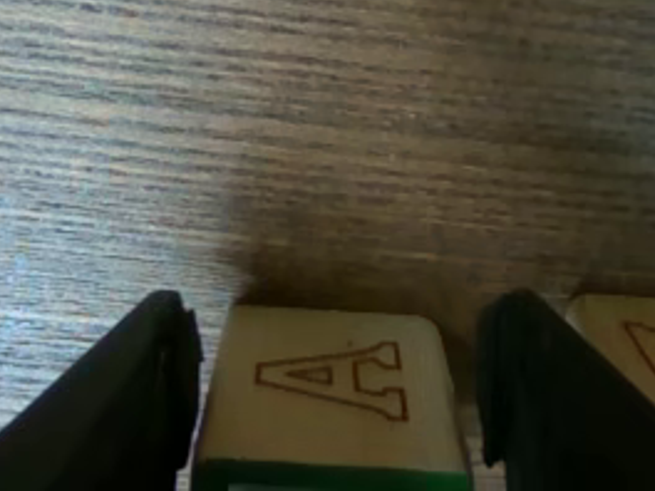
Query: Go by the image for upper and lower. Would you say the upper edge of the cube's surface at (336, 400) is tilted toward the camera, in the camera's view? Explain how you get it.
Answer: Normal (right, down, forward): [0.08, -0.91, -0.40]
Result: No.
